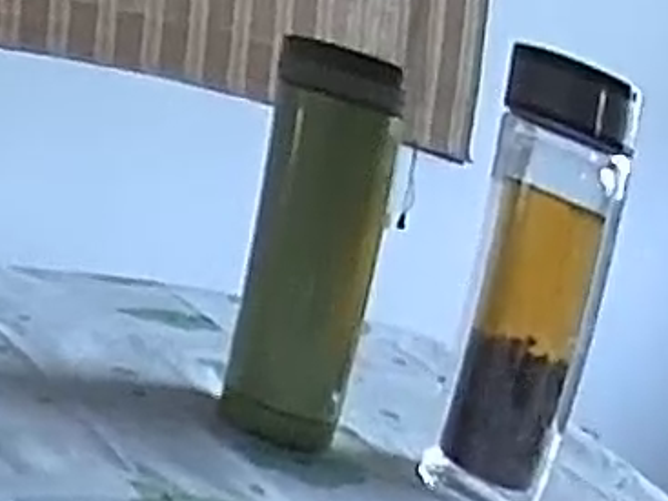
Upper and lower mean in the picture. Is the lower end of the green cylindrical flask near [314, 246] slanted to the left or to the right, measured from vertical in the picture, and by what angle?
10° to the left.
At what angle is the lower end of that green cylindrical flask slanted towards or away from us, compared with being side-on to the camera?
4° away from us.
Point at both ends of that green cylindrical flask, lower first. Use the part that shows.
[271, 445] and [345, 46]
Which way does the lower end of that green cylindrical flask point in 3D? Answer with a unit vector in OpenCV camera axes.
[-0.25, 0.97, 0.07]
